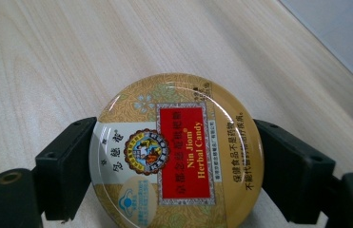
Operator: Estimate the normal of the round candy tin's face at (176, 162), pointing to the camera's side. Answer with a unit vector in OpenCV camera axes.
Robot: (0.09, -0.29, -0.95)
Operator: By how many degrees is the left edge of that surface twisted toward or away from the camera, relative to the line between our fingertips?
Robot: away from the camera by 2°
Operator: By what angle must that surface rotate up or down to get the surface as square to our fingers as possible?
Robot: turn it down by 35°
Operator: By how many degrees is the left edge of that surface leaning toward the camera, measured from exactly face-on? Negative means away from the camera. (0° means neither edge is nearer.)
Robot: 5
